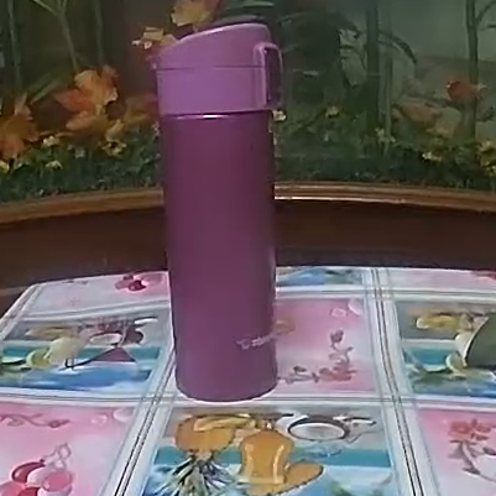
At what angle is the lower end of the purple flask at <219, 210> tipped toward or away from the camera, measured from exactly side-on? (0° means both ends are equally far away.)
away by 12°
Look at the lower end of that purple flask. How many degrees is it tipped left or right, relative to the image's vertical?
right by 1°
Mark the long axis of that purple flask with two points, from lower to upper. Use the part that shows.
<221, 401> and <218, 22>
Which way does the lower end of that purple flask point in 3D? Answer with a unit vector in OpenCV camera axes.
(-0.01, 0.97, 0.25)
